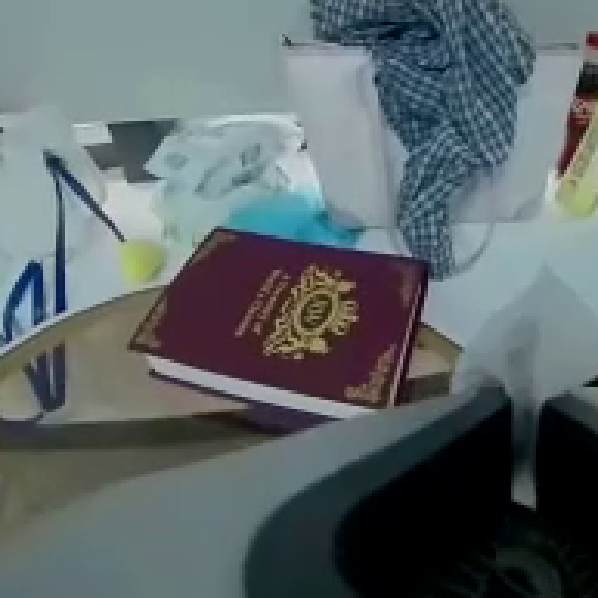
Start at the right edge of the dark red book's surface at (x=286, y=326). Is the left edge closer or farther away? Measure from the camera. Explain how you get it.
Normal (right, down, forward): x=-0.18, y=-0.63, z=-0.75
Result: farther away

